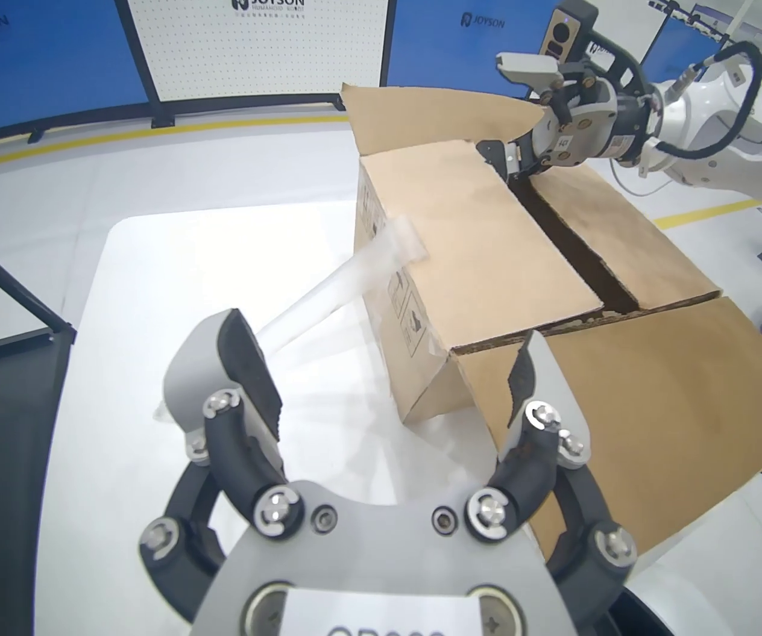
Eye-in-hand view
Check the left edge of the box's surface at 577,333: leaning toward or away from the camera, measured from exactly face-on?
Toward
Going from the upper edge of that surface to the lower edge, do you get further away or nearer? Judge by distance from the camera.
Nearer
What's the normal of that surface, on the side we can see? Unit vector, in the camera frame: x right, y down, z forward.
(0.16, -0.55, -0.82)
